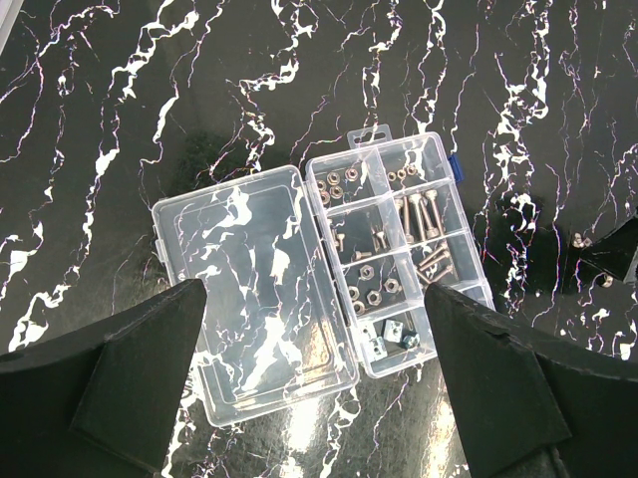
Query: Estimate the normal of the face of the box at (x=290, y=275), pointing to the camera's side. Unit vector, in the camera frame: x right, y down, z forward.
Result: (0.16, -0.13, -0.98)
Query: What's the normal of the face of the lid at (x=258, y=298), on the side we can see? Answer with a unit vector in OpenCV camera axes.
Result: (0.18, -0.13, -0.98)
